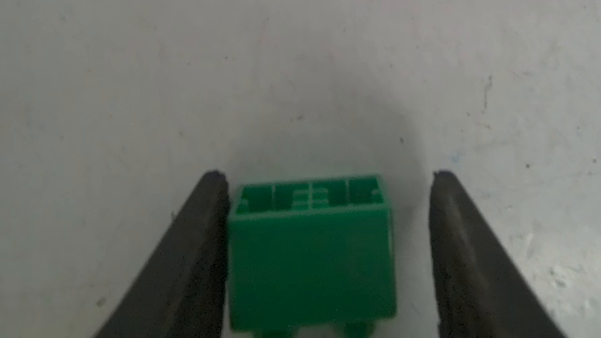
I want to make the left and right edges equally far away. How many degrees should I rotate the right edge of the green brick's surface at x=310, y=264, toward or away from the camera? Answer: 0°
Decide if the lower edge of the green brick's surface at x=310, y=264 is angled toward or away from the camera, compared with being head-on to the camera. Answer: away
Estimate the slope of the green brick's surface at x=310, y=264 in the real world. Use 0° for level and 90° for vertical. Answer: 1°
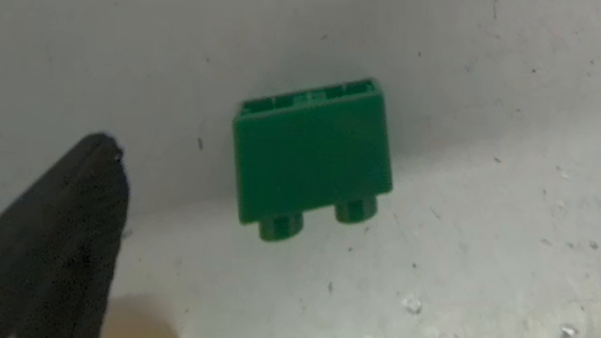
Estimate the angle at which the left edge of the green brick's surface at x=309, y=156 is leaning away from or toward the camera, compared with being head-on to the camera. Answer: toward by 2°
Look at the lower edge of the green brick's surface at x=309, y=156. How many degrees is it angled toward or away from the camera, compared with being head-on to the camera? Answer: away by 16°
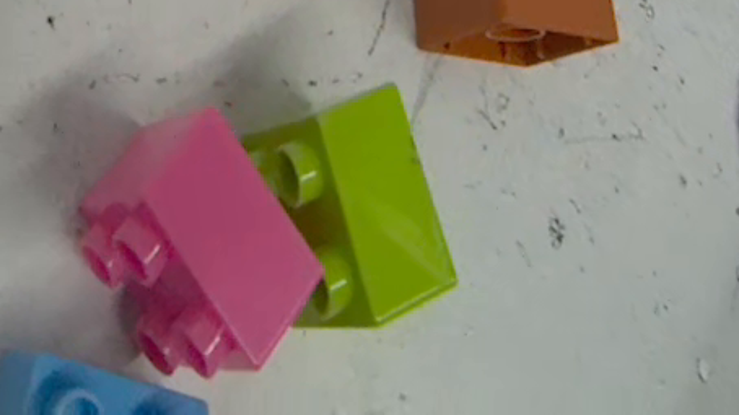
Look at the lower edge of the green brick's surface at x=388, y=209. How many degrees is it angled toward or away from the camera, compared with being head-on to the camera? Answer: toward by 6°
